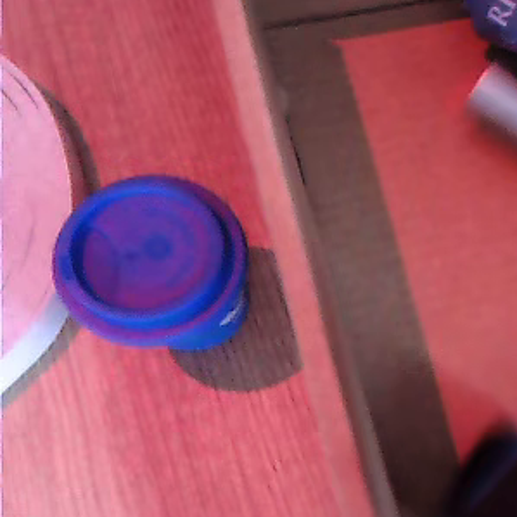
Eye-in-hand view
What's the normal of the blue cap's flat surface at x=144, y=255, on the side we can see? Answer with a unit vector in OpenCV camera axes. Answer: [-0.15, -0.27, -0.95]
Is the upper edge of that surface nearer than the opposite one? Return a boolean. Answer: False
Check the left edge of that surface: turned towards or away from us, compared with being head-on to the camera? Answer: Away.
